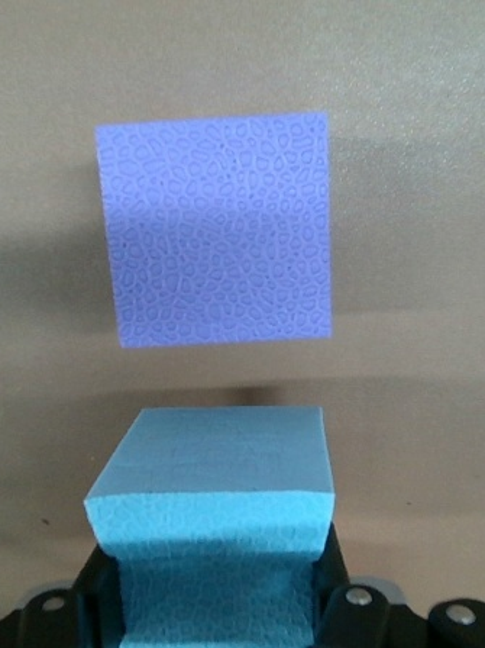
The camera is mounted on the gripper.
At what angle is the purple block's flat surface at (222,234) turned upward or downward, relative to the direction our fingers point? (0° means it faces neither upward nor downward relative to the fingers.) down by 10 deg
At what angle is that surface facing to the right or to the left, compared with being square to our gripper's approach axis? left by 1 deg
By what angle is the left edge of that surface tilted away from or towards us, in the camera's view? away by 4 deg
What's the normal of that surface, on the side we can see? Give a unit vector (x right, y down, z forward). x=-0.04, y=0.25, z=-0.97
